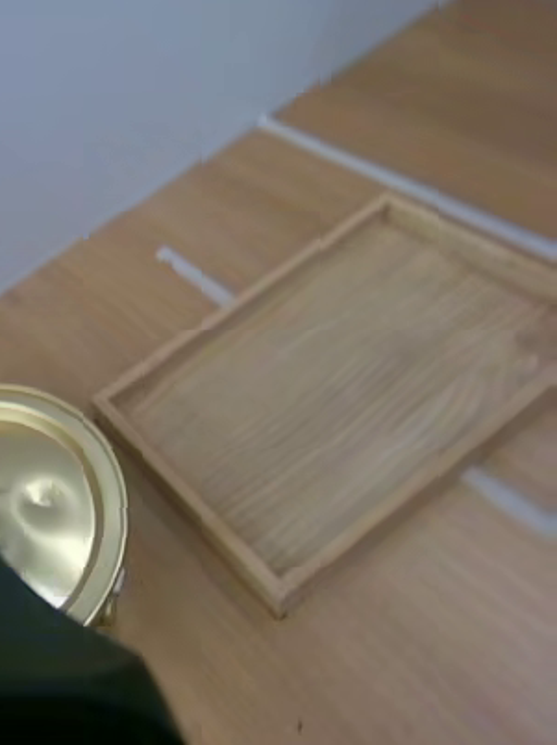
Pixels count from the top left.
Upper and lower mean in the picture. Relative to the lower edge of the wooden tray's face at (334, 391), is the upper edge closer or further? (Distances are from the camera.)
Further.
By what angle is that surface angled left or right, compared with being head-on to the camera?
4° right.
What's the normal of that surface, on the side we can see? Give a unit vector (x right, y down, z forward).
(0.01, -0.58, -0.81)
